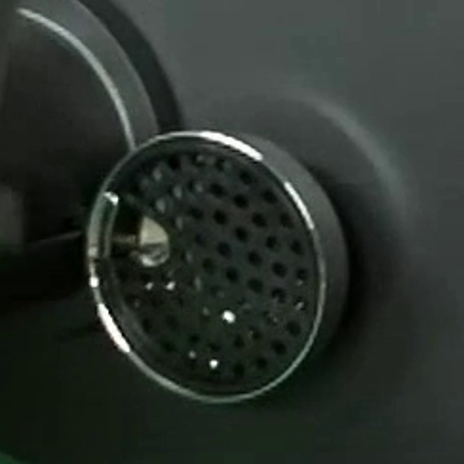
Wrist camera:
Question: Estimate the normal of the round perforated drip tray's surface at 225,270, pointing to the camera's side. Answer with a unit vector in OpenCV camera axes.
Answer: x=-0.60, y=0.20, z=-0.78

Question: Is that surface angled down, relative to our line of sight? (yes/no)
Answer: yes

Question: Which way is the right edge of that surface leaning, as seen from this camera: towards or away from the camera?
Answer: towards the camera

